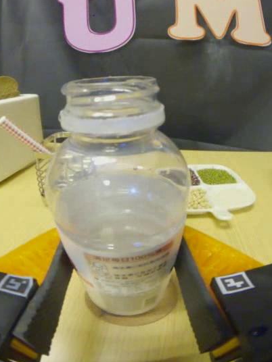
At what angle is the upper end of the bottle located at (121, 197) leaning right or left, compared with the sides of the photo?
5 deg left.

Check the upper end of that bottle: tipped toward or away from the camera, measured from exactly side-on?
Toward the camera.

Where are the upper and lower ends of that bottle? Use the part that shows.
(112, 77) and (133, 314)

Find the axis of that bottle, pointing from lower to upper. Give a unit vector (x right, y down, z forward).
[-0.06, -0.96, -0.28]

